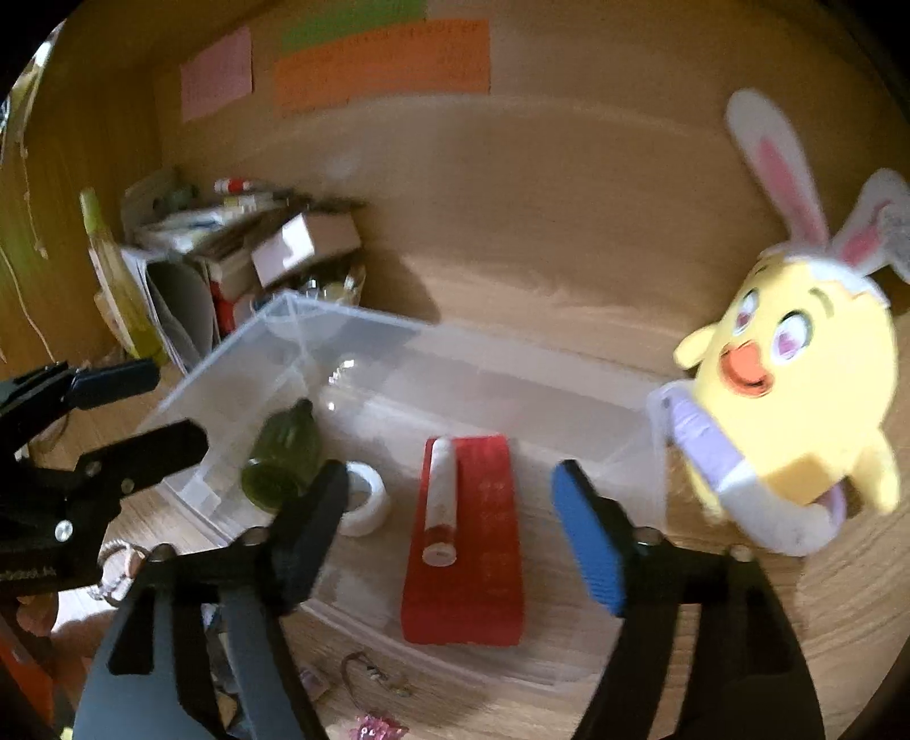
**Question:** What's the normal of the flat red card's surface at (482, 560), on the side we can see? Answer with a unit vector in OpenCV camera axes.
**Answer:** (-0.04, -0.87, -0.49)

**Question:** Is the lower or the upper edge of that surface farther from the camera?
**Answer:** the upper edge

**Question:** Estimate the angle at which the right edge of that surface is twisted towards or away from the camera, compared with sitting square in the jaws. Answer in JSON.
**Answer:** {"direction": "towards", "degrees": 3}

